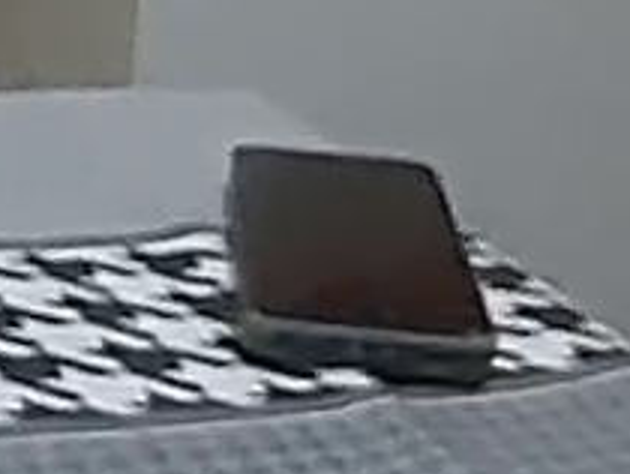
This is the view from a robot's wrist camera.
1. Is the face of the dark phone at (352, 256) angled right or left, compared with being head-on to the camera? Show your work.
Normal (right, down, forward): (0.12, -0.93, -0.34)
Result: Right.
